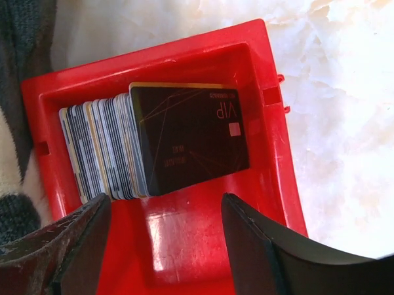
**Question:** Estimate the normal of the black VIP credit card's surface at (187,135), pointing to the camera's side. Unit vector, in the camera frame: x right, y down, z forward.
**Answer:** x=0.64, y=-0.01, z=-0.77

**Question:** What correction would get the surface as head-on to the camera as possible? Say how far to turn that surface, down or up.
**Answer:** Turn it 3 degrees down.

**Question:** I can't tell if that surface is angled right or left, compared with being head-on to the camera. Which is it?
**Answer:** Right.

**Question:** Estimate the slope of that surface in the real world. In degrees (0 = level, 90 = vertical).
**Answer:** 42 degrees.

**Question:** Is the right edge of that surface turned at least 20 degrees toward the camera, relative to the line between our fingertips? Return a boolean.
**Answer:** False

